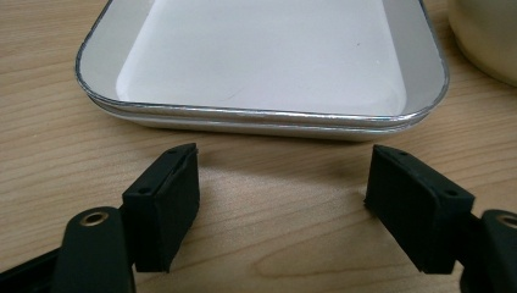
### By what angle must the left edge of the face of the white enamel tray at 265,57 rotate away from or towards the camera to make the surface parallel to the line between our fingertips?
0 degrees

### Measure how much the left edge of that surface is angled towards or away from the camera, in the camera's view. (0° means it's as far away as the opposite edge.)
1 degree towards the camera

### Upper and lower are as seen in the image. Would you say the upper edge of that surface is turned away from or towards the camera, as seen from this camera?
away from the camera

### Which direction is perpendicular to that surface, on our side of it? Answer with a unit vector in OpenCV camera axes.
x=-0.01, y=-0.48, z=-0.88

